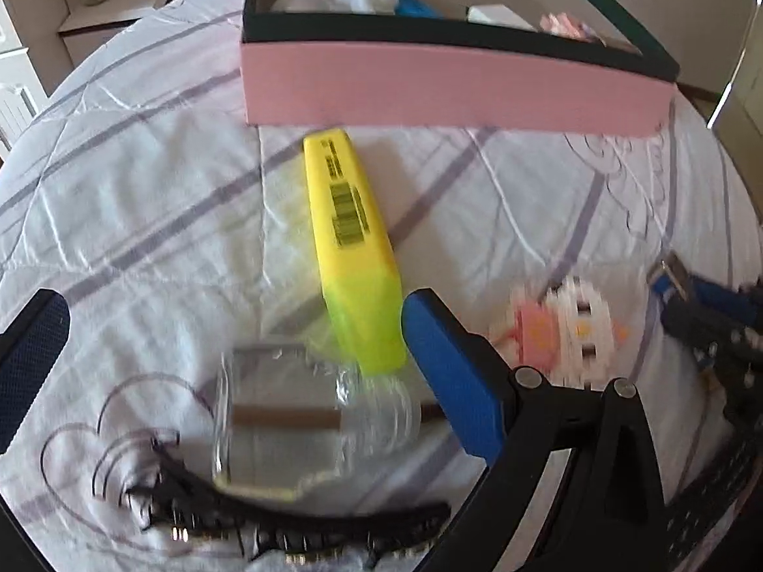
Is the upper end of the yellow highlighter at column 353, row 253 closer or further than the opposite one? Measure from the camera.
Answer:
further
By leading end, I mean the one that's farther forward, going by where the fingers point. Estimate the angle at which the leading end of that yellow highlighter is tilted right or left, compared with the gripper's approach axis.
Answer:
2° left
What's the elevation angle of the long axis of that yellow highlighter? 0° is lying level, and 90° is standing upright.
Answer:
1°
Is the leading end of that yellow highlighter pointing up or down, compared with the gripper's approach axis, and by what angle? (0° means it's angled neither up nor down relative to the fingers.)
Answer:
32° up
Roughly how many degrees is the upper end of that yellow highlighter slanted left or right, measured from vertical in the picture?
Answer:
13° left
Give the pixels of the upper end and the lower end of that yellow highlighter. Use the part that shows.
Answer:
column 321, row 131 and column 378, row 375
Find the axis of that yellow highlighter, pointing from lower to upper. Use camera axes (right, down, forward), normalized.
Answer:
[-0.24, -0.89, 0.40]
